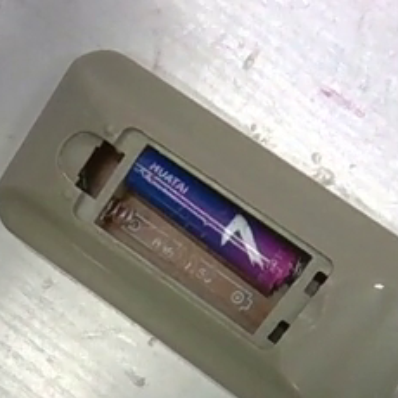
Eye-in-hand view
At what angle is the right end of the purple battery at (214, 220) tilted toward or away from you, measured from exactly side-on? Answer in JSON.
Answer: {"direction": "toward", "degrees": 8}
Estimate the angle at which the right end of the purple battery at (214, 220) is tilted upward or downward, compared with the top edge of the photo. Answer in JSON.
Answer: {"direction": "down", "degrees": 37}
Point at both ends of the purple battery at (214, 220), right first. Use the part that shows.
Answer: (293, 280) and (135, 161)
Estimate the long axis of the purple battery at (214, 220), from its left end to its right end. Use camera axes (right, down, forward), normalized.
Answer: (0.79, 0.59, -0.17)
